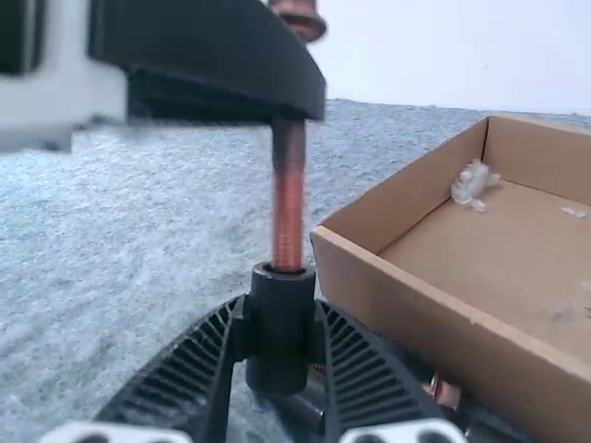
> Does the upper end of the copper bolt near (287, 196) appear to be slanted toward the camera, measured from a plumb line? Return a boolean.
false
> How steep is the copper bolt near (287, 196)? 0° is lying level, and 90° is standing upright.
72°
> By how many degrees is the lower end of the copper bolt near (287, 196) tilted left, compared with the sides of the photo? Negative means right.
1
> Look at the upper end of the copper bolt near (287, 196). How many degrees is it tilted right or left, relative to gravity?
right by 11°
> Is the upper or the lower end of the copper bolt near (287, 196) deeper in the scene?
the lower end
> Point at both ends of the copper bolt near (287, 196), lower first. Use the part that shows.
(286, 271) and (289, 119)
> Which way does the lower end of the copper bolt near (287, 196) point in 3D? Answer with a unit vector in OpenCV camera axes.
(-0.03, 0.97, 0.26)
